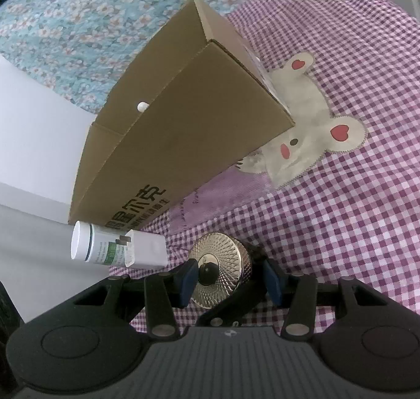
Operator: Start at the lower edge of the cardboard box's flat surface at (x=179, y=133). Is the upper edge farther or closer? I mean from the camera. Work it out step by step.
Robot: Normal (right, down, forward): [0.15, 0.87, -0.48]
Result: Closer
